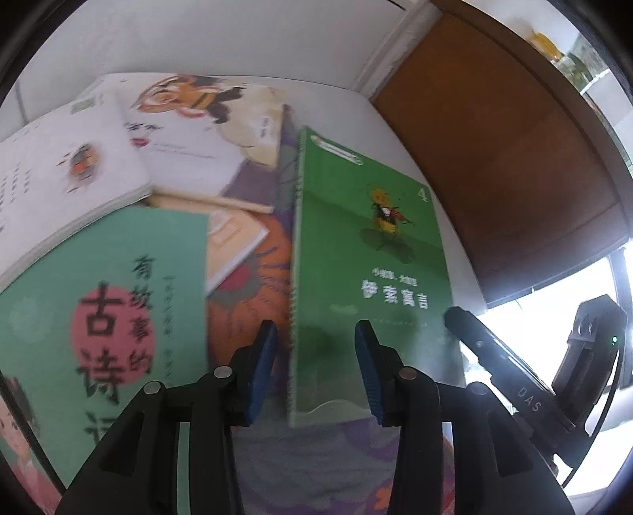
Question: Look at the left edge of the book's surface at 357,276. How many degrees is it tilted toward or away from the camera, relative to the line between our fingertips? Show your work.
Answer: Normal (right, down, forward): [0.46, -0.40, -0.79]
Line between the fingertips: [1.00, 0.01, 0.02]
Result: 26° toward

